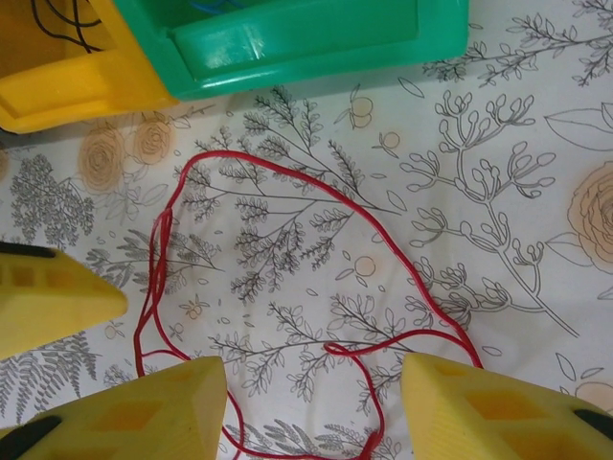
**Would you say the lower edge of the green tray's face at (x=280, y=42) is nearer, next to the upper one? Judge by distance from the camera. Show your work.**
Normal (right, down, forward): (-0.25, 0.64, -0.73)
Result: no

